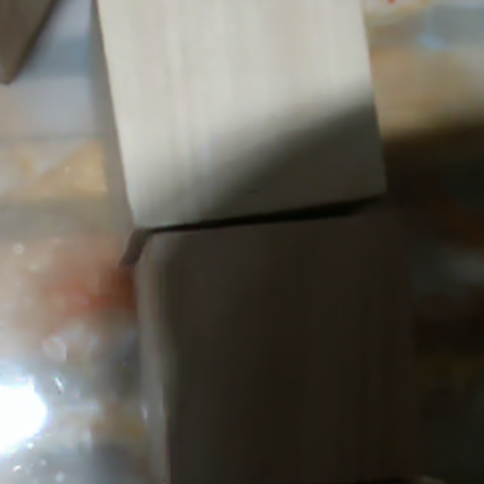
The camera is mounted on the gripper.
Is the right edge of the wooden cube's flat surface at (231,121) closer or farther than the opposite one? farther
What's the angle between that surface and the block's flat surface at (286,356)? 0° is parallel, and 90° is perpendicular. 2 deg
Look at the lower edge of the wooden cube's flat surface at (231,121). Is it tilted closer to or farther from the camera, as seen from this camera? closer to the camera
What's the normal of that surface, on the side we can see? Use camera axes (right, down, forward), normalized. x=0.17, y=-0.15, z=-0.97
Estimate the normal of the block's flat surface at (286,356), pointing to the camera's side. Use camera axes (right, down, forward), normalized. x=0.14, y=-0.15, z=-0.98
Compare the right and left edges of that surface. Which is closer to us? the left edge
